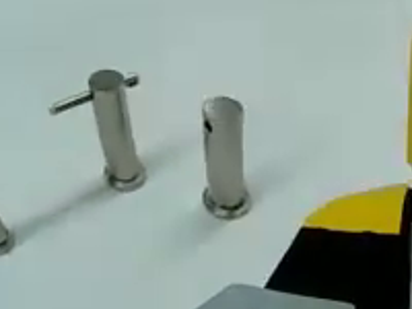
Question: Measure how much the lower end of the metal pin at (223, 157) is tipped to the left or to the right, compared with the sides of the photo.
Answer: 2 deg right.

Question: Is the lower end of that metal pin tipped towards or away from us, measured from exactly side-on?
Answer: Away.

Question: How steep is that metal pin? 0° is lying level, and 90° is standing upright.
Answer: 90 deg.

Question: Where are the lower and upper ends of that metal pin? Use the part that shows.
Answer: (226, 217) and (222, 97)

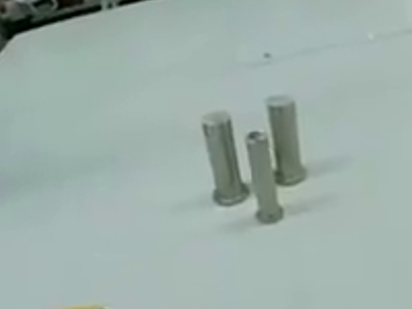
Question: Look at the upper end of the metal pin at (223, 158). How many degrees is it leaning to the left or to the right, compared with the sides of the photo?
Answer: 12 deg left.

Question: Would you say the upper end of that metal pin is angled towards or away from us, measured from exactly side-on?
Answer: Towards.

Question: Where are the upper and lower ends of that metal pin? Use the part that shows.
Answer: (214, 112) and (233, 205)

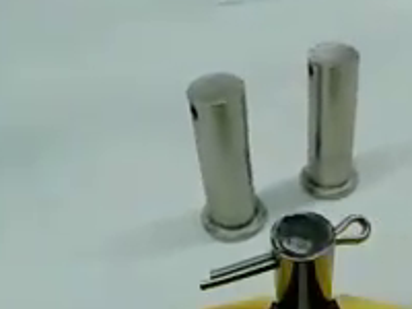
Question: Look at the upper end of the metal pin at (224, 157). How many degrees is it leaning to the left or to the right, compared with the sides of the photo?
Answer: 9 deg left.

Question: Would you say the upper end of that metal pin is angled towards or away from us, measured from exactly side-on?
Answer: Towards.

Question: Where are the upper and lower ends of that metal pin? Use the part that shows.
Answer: (212, 74) and (238, 240)

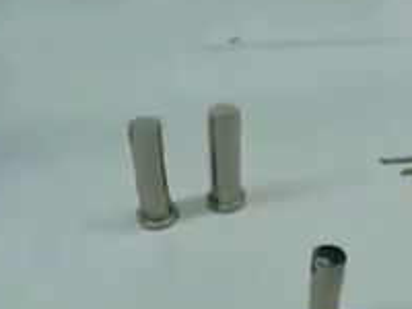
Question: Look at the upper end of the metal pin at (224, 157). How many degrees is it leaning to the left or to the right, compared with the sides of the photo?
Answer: 1 deg left.

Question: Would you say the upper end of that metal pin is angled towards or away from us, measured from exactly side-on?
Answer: Towards.

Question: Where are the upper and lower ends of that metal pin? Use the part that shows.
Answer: (225, 104) and (226, 211)

